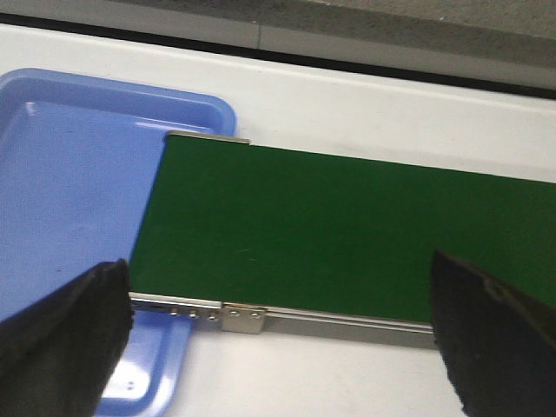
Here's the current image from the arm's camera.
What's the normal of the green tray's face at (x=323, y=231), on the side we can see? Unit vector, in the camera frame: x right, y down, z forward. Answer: (0.11, -0.49, -0.87)
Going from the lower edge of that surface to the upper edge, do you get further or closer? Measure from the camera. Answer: further
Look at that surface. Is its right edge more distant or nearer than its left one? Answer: more distant
